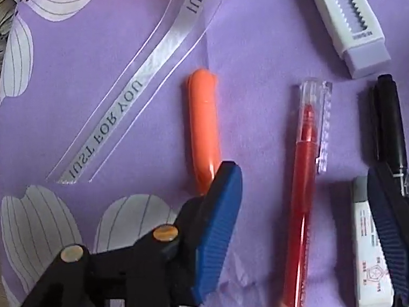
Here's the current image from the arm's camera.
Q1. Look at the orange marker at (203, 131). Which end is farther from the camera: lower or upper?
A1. upper

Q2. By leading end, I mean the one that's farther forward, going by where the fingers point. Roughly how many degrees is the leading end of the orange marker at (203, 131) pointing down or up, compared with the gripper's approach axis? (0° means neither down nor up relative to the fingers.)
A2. up by 56°

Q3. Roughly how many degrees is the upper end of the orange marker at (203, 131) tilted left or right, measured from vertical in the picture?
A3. left by 3°

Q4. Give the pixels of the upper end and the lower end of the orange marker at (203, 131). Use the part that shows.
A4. (202, 68) and (208, 194)

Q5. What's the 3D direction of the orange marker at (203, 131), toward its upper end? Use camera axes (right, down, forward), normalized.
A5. (-0.05, -0.99, 0.15)

